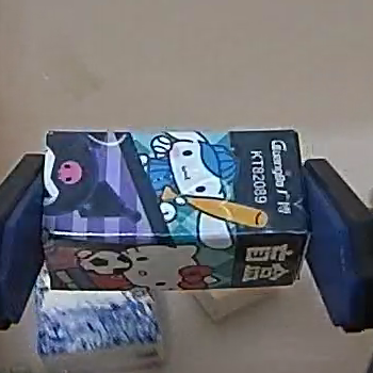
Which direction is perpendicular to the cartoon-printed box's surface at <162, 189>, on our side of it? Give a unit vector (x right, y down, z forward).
[0.02, -0.51, -0.86]
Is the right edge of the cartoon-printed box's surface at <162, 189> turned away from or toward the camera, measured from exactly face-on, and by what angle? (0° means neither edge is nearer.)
0 degrees
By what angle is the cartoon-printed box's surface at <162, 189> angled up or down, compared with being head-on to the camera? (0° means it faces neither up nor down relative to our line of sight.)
31 degrees up
